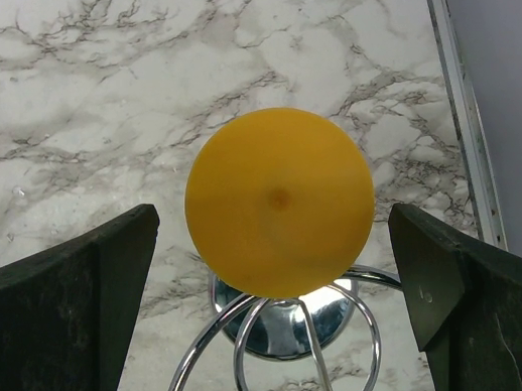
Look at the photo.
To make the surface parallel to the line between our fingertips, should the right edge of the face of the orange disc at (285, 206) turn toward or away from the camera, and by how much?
turn it toward the camera by 3 deg
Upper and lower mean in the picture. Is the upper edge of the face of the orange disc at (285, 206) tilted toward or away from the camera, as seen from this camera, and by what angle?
toward the camera by 2 deg
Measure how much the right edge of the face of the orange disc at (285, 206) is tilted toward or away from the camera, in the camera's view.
away from the camera by 4 deg
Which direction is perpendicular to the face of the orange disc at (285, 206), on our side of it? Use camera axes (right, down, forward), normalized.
(0.00, 0.01, -1.00)
